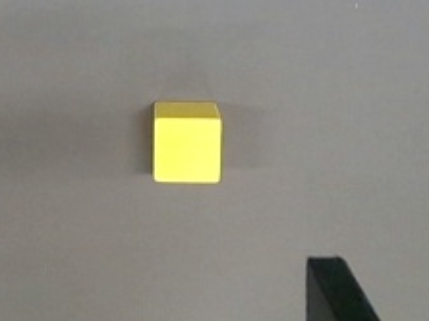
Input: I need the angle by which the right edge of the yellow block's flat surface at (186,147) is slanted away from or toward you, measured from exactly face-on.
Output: 1° away
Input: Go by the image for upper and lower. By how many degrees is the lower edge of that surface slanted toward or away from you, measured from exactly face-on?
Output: 18° away
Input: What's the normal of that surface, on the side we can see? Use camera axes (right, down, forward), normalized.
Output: [0.05, 0.33, -0.94]
